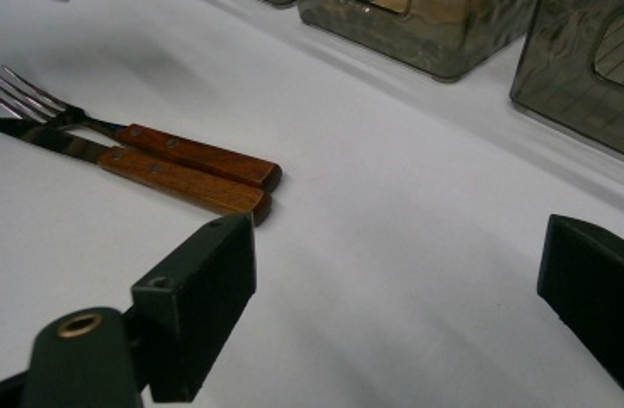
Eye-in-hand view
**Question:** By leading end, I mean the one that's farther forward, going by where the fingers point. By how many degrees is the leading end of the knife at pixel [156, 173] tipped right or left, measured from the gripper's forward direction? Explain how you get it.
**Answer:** Ends: left [0, 121]; right [269, 210]
Axis, right to left (right, down, forward): [-0.85, -0.26, 0.46]
Fingers: [0.12, -0.31, 0.94]
Result: left by 65 degrees

